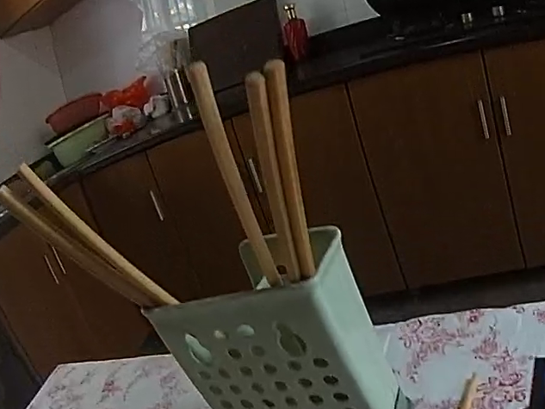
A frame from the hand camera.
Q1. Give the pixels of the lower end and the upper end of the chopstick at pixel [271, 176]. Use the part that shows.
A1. [296, 280] and [254, 71]

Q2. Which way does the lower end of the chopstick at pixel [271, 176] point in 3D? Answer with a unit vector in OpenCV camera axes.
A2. [0.17, 0.69, 0.70]

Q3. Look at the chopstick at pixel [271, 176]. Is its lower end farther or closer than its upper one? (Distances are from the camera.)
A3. farther

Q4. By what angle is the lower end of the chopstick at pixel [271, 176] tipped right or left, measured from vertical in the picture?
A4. 11 deg right

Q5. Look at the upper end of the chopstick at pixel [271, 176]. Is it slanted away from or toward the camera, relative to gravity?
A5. toward

